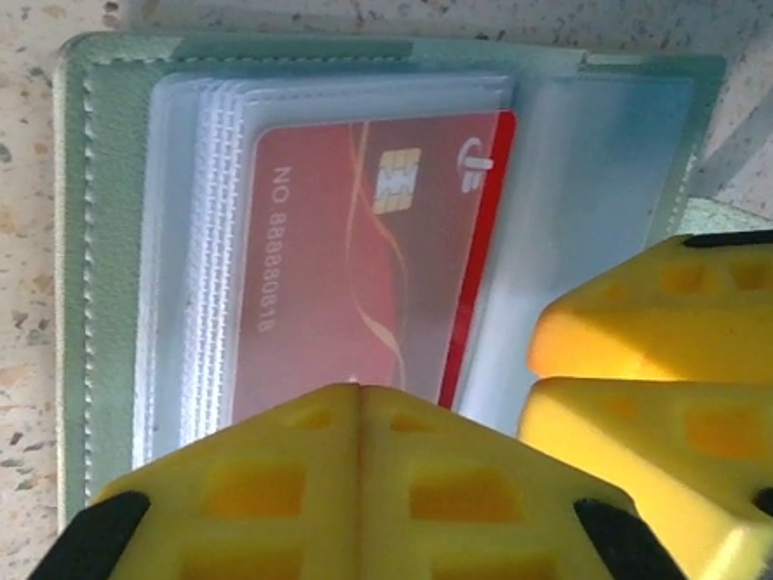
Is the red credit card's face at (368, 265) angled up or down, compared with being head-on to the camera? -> Down.
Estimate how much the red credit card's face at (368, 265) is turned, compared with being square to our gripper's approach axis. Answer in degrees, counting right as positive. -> 37
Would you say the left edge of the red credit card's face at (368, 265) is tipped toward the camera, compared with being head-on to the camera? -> Yes.
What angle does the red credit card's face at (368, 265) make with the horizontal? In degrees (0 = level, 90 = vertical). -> 2°.
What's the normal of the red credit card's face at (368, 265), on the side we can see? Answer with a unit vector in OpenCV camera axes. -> (0.62, 0.47, -0.63)
